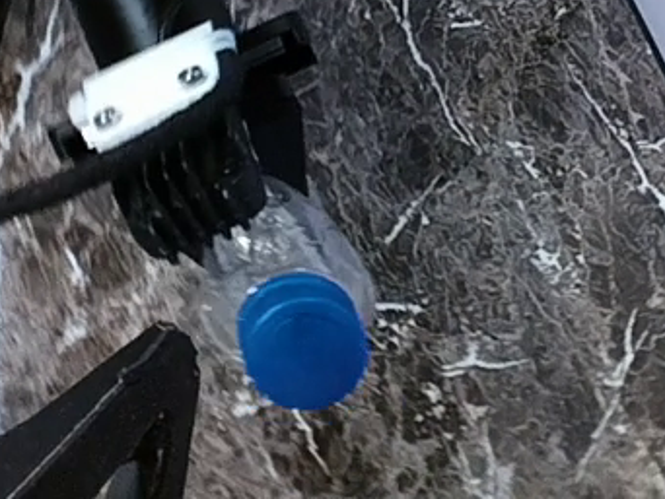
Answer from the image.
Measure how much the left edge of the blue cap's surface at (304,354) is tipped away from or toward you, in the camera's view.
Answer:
9° toward me
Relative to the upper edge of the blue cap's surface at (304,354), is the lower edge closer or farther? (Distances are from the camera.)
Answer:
Farther
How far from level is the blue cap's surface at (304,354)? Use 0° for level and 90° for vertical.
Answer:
39°
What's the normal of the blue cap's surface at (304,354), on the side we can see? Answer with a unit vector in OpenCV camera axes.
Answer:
x=0.18, y=0.28, z=-0.94
